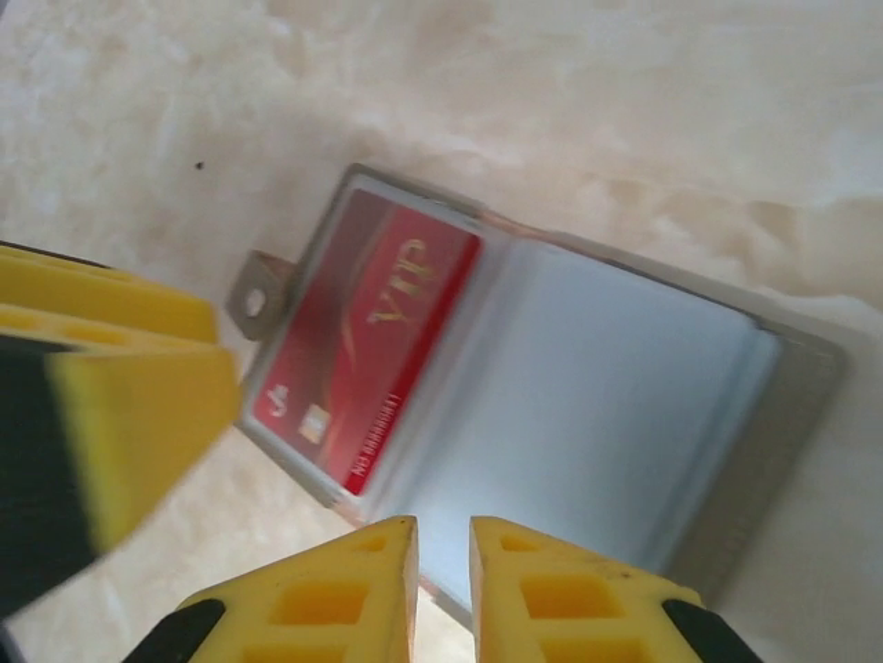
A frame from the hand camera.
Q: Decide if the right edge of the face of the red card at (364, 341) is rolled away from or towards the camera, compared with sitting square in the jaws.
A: towards the camera
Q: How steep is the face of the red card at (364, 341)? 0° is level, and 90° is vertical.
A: 2 degrees
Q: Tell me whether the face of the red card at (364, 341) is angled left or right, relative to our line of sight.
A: left
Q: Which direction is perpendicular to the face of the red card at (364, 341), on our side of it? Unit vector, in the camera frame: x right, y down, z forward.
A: (-0.49, -0.20, -0.85)
